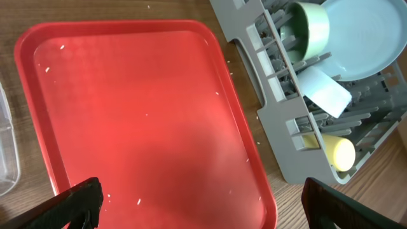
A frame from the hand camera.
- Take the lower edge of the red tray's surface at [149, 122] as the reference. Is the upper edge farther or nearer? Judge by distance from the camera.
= Farther.
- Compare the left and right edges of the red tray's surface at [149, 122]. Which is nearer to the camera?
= Left.
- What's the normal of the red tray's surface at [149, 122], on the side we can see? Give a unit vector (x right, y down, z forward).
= [0.47, -0.22, -0.85]
